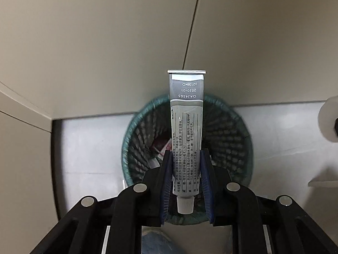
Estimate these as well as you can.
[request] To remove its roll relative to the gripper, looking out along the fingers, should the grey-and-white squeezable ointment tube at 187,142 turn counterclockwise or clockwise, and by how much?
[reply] turn it 1° clockwise
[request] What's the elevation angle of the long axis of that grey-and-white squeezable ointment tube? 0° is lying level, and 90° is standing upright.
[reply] 14°
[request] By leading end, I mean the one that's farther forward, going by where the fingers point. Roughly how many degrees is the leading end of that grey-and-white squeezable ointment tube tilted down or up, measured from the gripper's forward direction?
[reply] 73° up
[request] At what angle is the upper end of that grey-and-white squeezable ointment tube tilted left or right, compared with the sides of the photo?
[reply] 1° left
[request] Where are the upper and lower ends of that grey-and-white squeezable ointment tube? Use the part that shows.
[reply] 186,69 and 187,214
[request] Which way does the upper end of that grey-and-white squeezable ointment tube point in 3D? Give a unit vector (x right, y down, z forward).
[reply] (-0.01, -1.00, -0.04)
